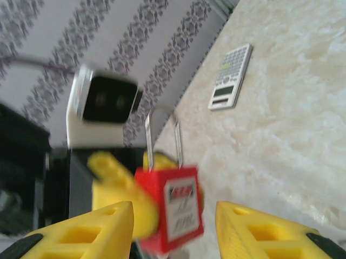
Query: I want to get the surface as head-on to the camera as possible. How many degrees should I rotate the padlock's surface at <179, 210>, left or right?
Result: turn it left by 47 deg
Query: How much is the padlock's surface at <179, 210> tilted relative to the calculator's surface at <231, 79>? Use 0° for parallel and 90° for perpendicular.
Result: 82 deg
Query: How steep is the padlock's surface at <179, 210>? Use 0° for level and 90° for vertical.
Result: 82 deg
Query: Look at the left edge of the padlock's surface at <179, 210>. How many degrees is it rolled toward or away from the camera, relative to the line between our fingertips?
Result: toward by 45 deg
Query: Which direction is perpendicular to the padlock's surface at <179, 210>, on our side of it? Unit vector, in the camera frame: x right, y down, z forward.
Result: x=0.71, y=-0.15, z=-0.69
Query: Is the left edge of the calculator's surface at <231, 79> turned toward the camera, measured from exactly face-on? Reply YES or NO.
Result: NO
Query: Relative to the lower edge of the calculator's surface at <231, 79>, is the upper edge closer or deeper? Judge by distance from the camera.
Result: deeper
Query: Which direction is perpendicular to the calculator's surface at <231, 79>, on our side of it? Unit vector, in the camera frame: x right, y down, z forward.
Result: x=-0.76, y=-0.41, z=-0.50
